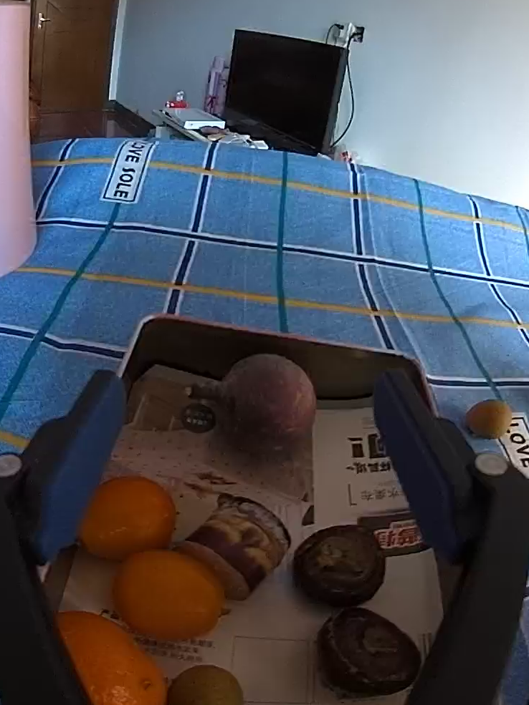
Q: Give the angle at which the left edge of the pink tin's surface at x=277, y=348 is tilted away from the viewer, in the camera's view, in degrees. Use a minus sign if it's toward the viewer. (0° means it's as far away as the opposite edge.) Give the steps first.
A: Normal (right, down, forward): (-0.07, 0.67, -0.74)
Result: 4
